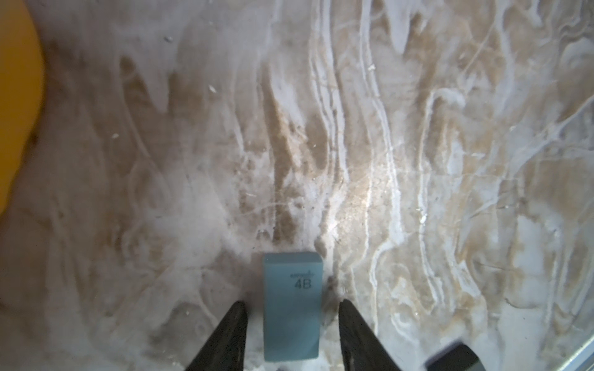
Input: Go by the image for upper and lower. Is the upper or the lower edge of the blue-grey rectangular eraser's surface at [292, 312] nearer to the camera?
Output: upper
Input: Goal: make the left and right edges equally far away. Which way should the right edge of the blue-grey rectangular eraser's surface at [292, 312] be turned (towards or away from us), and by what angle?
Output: turn it towards us by 6°
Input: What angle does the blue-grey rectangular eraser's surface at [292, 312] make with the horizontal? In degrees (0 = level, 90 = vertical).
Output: 0°
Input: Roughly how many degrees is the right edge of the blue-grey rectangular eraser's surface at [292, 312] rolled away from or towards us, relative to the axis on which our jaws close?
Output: away by 5°
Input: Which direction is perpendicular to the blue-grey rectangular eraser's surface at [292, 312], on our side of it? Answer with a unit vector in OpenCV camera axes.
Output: (0.11, 0.17, -0.98)
